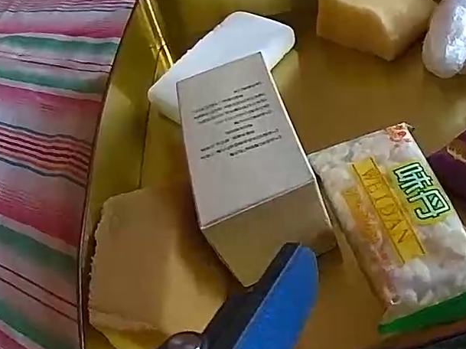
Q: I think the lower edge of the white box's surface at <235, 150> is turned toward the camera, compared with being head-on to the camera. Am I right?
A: Yes.
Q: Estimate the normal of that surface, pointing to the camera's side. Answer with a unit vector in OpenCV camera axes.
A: x=-0.32, y=-0.61, z=-0.72
